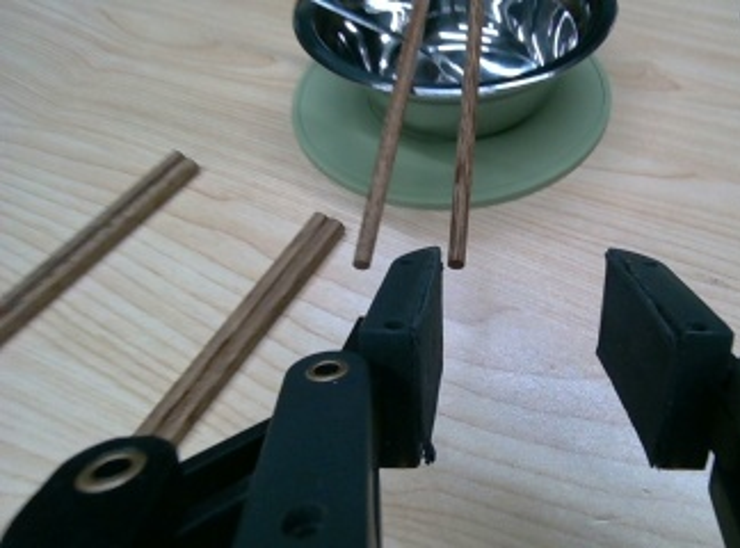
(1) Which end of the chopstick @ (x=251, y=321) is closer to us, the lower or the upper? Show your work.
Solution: Ends: upper (x=334, y=218); lower (x=153, y=443)
Axis, lower to upper (right, down, forward): x=0.52, y=-0.76, z=0.39
Result: The lower end
